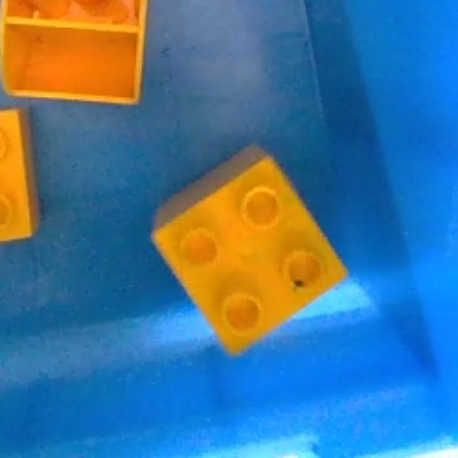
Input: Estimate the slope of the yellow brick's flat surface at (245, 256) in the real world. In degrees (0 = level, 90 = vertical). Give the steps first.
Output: Normal (right, down, forward): [0.04, 0.17, -0.98]
Up: [0.12, 0.20, -0.97]
Result: 5°
